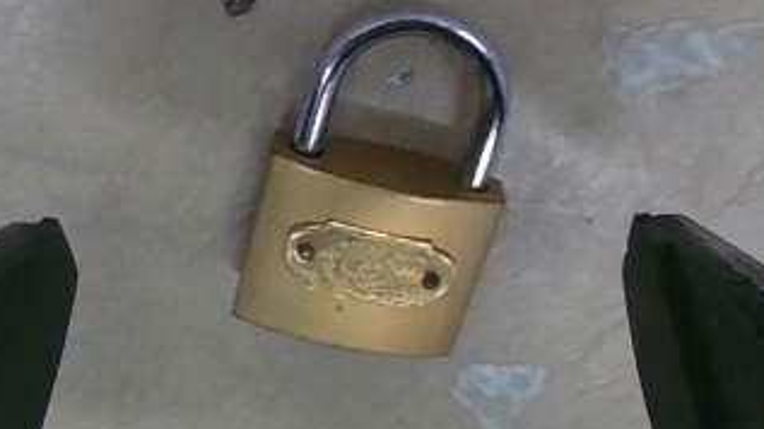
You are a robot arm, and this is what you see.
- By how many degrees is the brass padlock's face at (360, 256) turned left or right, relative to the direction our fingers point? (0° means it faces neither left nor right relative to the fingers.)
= 2 deg right
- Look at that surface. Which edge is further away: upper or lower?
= the lower edge
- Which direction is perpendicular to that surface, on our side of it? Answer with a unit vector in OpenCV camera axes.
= x=0.01, y=0.51, z=-0.86
